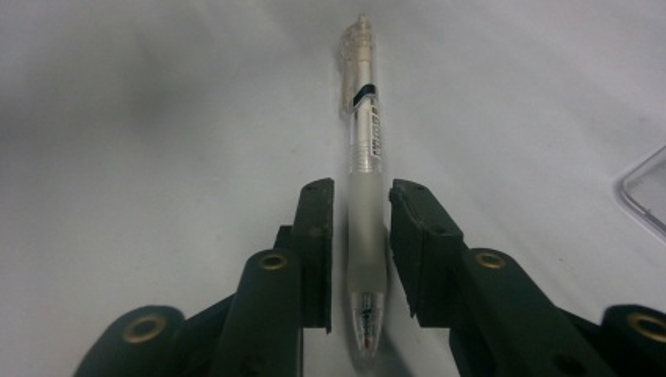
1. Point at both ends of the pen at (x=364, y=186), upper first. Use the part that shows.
(x=356, y=15) and (x=372, y=357)
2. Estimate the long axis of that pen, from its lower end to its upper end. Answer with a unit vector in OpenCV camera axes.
x=0.01, y=-0.86, z=0.51
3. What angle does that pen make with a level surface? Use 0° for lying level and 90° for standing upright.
1°.
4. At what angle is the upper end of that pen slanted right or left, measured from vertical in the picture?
3° left.
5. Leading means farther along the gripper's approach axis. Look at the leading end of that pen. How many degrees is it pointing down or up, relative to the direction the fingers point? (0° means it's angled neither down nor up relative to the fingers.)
41° up.
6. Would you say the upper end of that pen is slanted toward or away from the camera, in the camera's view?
Away.
